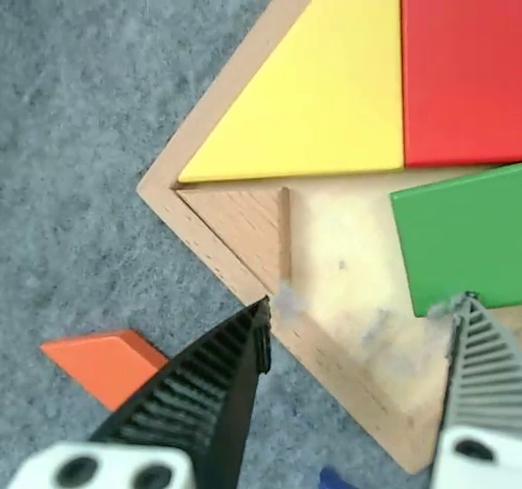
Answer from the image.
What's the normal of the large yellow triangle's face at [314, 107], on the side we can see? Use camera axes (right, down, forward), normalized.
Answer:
x=-0.37, y=0.09, z=-0.93
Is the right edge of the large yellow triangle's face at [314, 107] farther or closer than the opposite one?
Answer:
closer
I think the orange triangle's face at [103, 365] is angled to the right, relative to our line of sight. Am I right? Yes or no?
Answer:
no
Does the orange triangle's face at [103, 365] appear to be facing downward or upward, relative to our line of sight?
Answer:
down
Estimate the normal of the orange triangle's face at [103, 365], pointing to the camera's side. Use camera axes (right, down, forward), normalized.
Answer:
x=-0.38, y=0.10, z=-0.92
